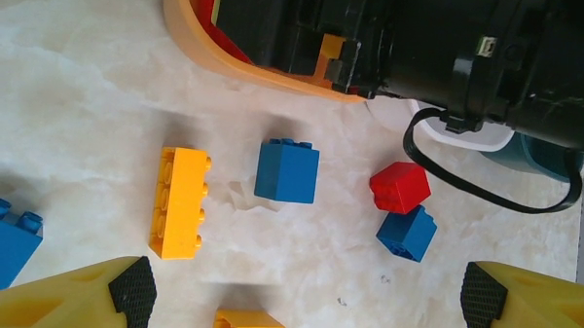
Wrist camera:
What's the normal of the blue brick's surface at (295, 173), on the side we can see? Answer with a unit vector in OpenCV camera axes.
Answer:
[0.53, 0.04, -0.85]
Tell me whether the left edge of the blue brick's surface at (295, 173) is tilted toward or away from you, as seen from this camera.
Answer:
Toward me.
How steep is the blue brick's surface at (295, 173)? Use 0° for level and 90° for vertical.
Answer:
1°.
